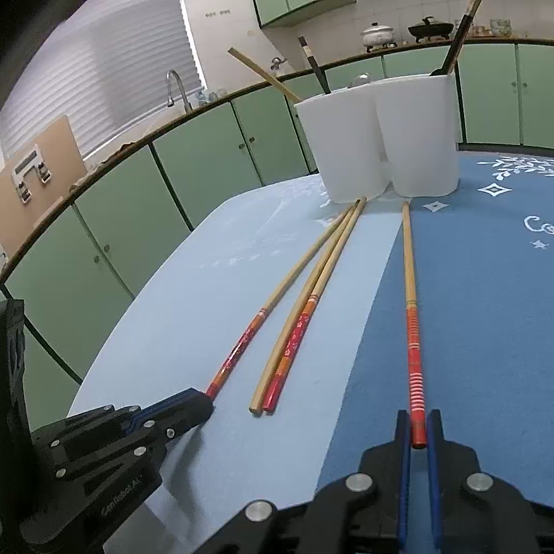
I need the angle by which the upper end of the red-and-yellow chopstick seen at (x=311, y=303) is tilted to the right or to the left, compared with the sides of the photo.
25° right
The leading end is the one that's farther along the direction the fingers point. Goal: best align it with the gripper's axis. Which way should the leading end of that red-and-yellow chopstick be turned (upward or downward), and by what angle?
turn it 37° down
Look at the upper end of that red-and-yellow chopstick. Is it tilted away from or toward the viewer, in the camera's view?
away
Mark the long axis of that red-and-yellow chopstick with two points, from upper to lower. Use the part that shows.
(x=365, y=198) and (x=266, y=412)
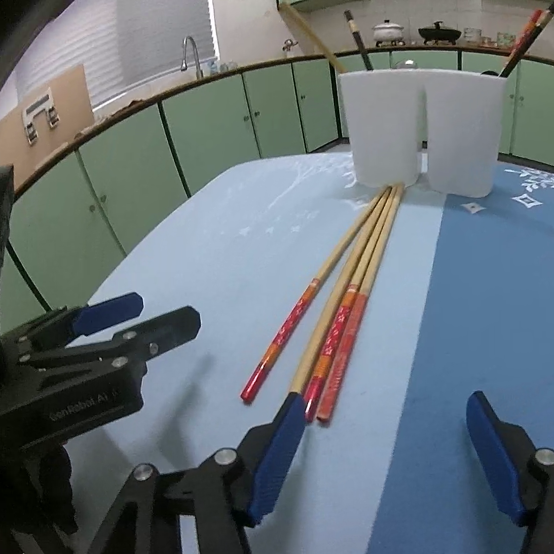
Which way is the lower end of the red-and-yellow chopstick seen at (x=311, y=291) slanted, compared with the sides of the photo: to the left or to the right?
left
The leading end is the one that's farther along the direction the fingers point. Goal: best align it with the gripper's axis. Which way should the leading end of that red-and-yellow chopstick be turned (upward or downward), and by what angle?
turn it 36° down
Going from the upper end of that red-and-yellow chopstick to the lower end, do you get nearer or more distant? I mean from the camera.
nearer
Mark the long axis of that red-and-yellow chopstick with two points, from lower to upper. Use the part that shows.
(x=244, y=401) and (x=386, y=187)
